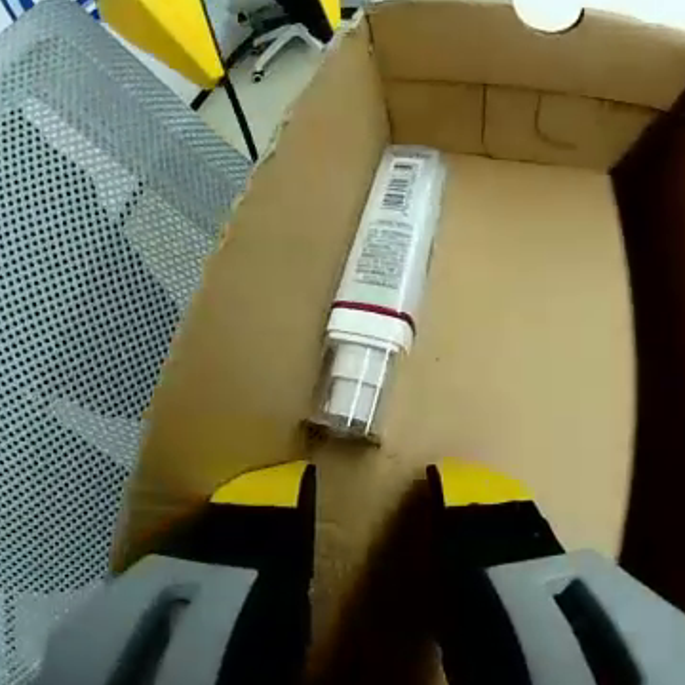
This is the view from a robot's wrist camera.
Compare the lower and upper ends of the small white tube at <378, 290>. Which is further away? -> The upper end.
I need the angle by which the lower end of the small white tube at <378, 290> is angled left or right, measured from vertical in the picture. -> 15° left.
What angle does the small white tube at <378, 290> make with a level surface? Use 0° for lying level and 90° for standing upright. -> 3°.
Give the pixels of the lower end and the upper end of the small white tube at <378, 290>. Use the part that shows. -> <338, 435> and <418, 145>
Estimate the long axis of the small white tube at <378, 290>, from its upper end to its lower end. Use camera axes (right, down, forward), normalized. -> x=-0.27, y=0.93, z=-0.25
